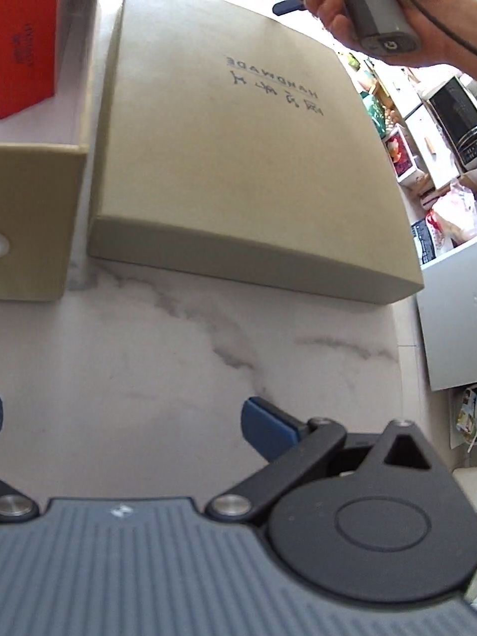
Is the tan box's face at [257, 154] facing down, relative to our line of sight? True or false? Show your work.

Normal (right, down, forward): x=0.51, y=-0.23, z=-0.83
Result: false

